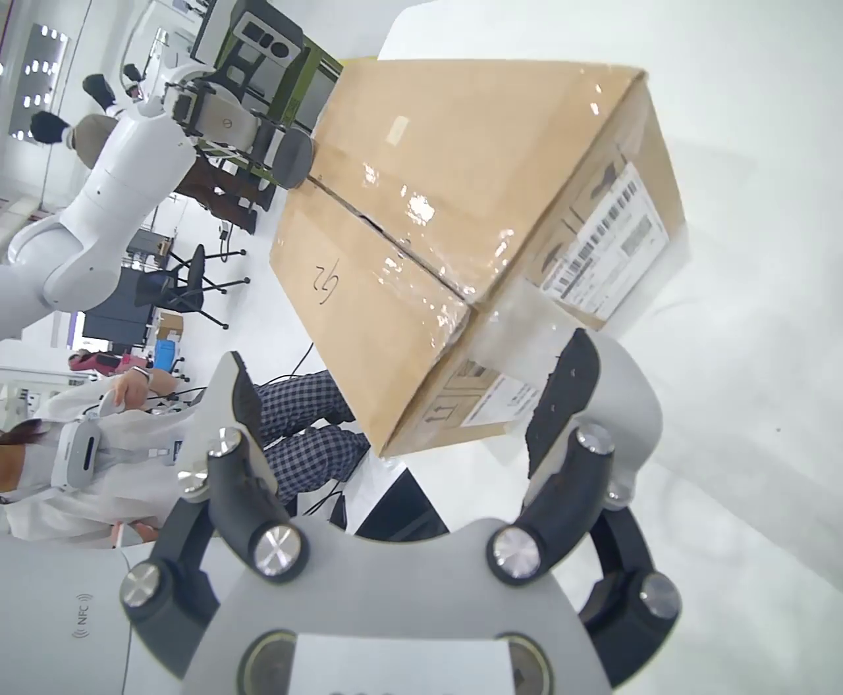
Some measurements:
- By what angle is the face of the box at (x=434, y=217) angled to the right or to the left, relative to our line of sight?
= 44 degrees left
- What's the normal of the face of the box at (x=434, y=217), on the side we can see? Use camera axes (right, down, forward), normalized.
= x=-0.68, y=-0.08, z=-0.73
